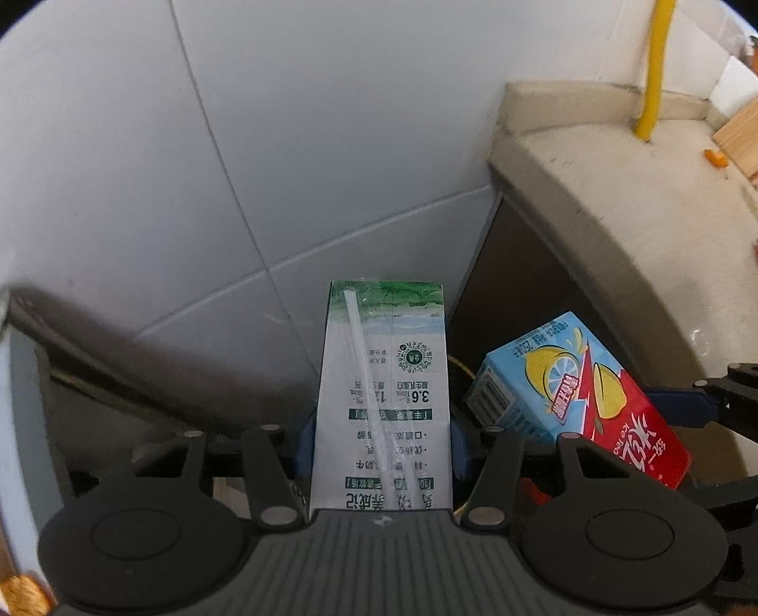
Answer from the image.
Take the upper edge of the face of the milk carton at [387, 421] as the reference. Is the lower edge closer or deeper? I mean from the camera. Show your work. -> Normal (right, down, forward): (-0.03, -0.61, -0.79)
Result: closer
